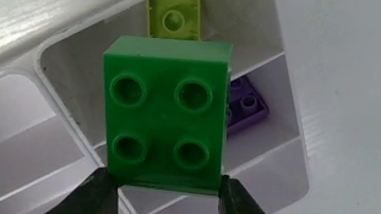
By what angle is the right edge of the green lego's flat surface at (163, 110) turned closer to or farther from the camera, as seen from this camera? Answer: closer by 13 degrees
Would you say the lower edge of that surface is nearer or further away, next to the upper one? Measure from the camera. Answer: further away
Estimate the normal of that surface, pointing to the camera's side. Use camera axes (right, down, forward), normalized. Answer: (-0.15, 0.37, -0.91)
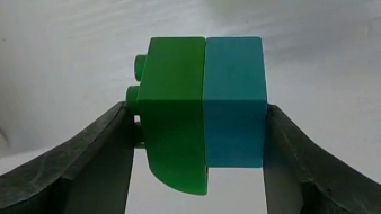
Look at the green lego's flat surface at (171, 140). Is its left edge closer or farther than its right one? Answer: farther
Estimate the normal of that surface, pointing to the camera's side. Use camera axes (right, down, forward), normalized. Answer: (-0.10, 0.65, -0.75)
